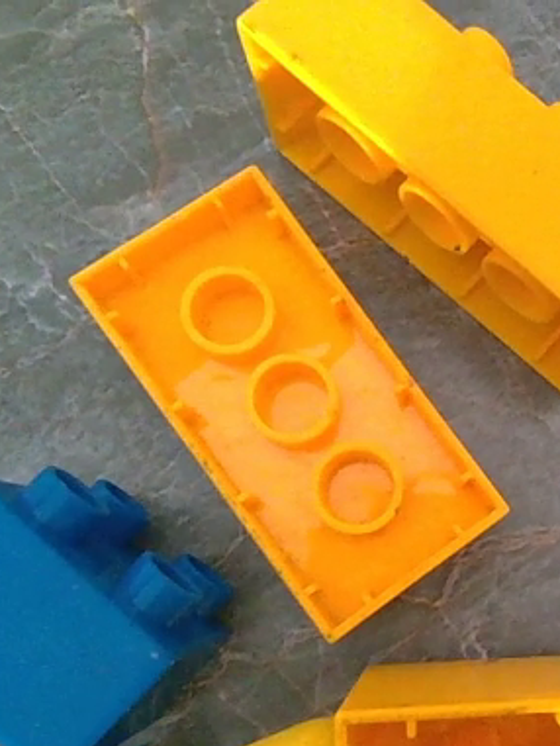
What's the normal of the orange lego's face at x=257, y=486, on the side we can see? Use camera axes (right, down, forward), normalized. [-0.12, -0.25, -0.96]
